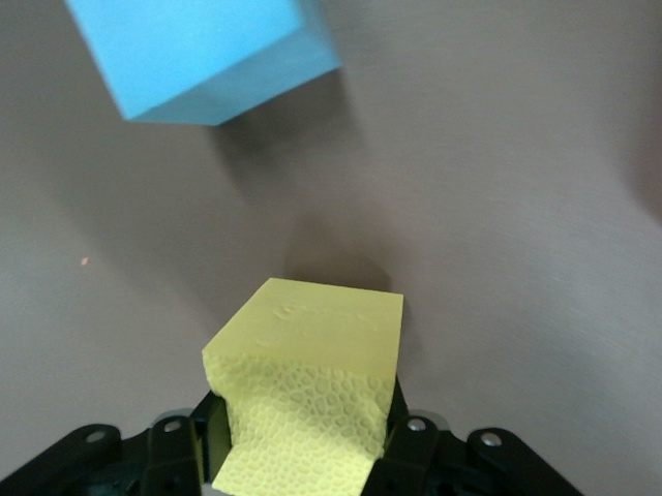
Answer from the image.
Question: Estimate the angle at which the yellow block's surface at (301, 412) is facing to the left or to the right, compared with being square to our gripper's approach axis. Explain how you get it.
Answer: Normal (right, down, forward): x=-0.19, y=0.24, z=-0.95
Fingers: x=0.01, y=-0.08, z=1.00
Result: 11 deg left

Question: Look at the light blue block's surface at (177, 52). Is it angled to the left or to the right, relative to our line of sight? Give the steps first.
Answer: Normal (right, down, forward): x=-0.18, y=0.28, z=-0.94
Result: Left

